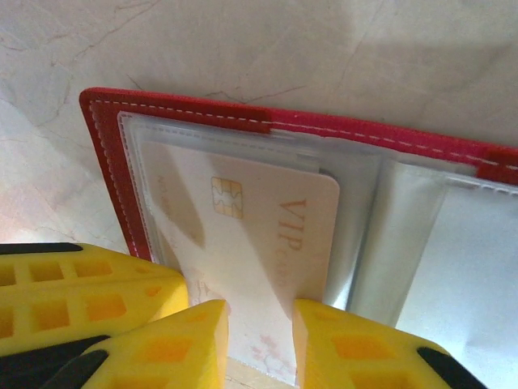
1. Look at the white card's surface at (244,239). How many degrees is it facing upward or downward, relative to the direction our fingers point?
5° down.
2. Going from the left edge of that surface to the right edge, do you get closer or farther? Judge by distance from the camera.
Closer.
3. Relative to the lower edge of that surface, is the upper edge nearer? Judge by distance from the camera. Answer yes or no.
Yes.
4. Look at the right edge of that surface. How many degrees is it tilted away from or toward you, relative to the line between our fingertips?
26° toward.
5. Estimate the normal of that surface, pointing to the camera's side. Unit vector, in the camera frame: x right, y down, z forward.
x=-0.43, y=0.47, z=-0.77
